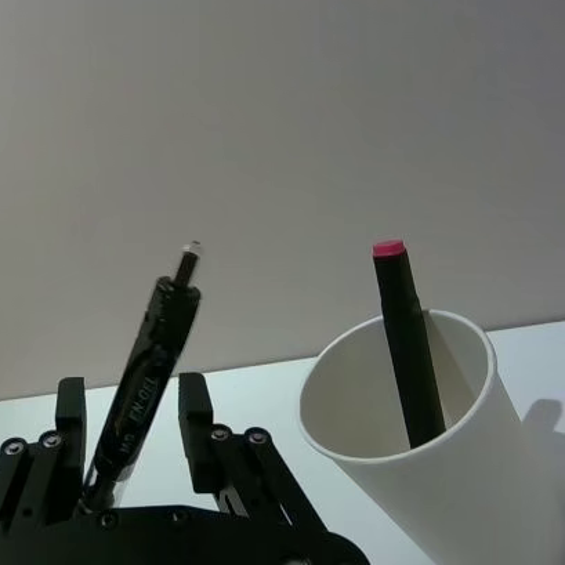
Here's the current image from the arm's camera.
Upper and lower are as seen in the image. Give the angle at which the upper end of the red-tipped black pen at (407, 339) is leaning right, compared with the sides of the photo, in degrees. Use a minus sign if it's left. -12
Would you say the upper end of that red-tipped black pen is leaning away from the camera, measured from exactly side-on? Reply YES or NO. NO
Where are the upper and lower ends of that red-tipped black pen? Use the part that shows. (385, 241) and (430, 446)
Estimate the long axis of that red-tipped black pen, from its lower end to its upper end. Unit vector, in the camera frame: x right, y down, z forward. [-0.20, -0.97, -0.16]
